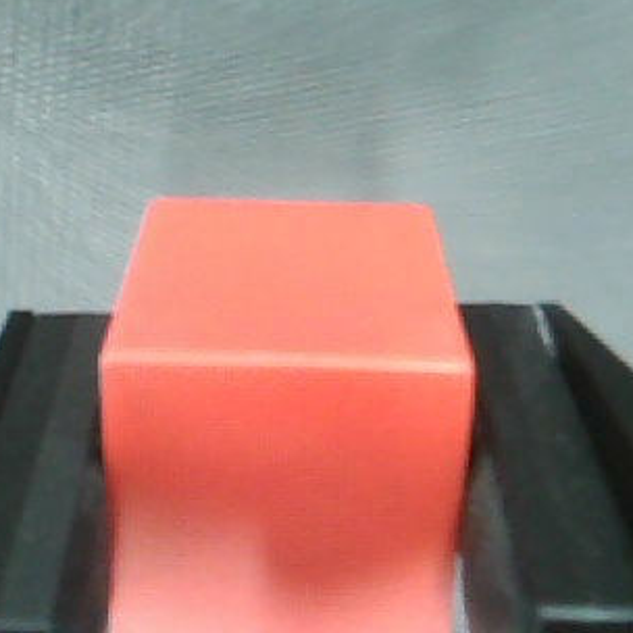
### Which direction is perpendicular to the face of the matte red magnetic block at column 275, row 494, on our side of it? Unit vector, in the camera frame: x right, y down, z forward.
x=0.02, y=0.53, z=-0.85

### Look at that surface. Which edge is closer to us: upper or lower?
upper

